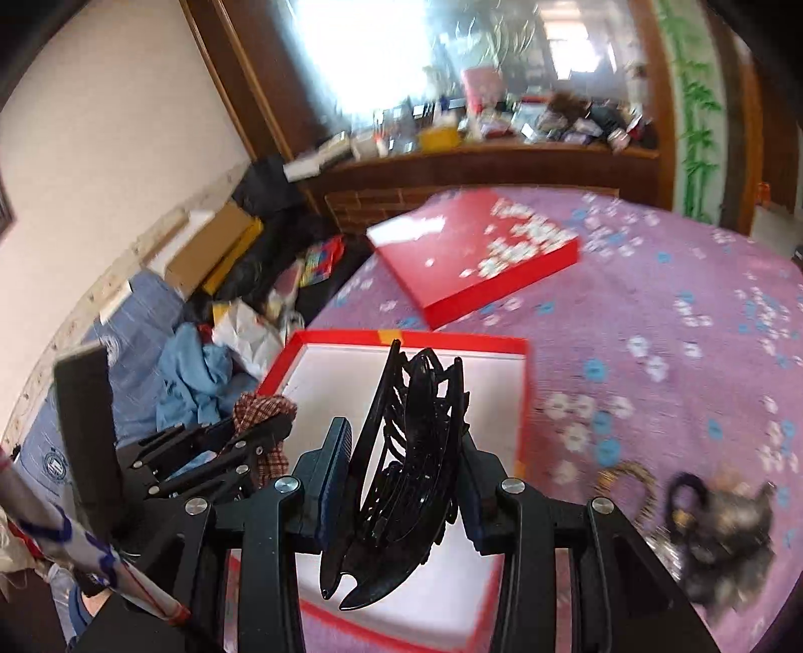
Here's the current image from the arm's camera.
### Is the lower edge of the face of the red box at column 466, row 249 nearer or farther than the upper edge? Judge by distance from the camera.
Nearer

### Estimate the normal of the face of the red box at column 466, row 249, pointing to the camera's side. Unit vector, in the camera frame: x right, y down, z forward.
(-0.25, -0.69, -0.68)

